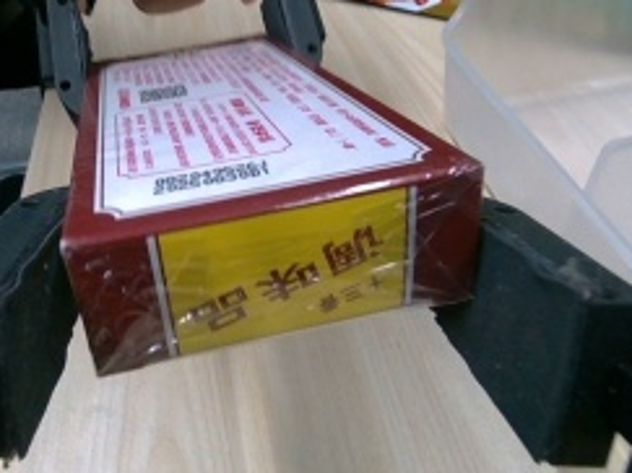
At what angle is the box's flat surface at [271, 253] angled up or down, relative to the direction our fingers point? 2° down
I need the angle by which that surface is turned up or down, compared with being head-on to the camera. 28° down
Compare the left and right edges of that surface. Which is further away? the right edge
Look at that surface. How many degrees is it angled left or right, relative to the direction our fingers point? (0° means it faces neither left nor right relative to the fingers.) 9° right
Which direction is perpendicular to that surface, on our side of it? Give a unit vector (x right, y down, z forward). [0.33, 0.42, -0.84]
